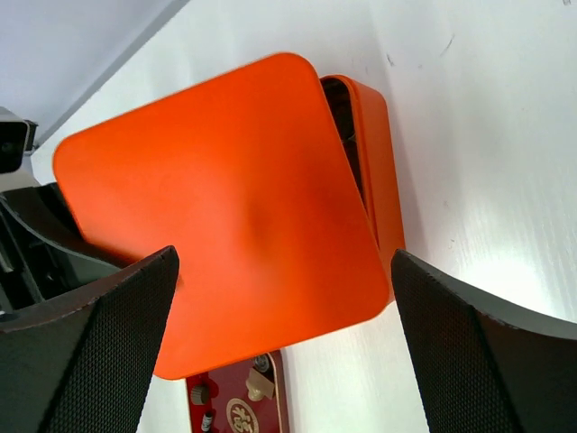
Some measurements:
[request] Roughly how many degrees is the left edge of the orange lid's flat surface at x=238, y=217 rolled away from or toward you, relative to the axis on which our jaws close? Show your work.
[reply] Normal (right, down, forward): [-0.08, 0.14, -0.99]
Line between the fingertips: [1.00, 0.01, 0.00]
Result: away from me by 4 degrees
